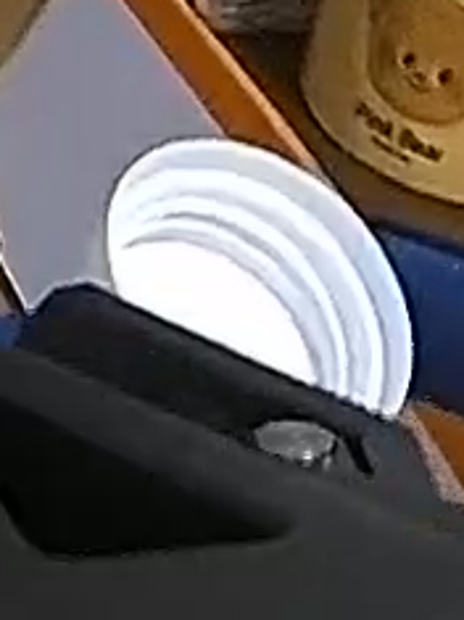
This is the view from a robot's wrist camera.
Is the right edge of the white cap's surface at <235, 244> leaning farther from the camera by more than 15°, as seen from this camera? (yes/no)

Yes

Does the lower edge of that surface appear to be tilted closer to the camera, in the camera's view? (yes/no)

Yes

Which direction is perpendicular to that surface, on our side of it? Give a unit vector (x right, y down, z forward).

[0.51, -0.39, -0.77]

